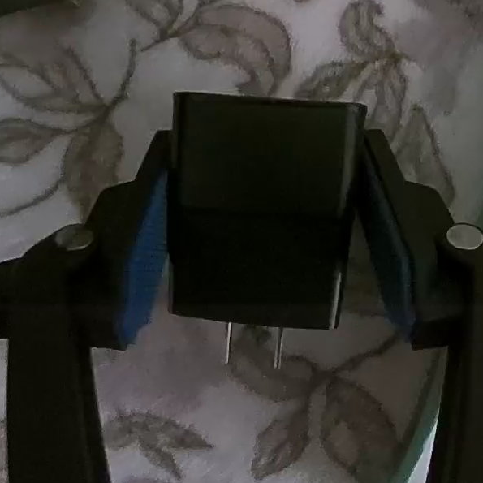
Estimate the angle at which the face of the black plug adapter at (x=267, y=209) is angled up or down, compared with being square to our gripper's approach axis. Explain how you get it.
Normal (right, down, forward): [-0.12, 0.25, -0.96]
Fingers: [0.04, -0.66, 0.75]
Result: 26 deg up

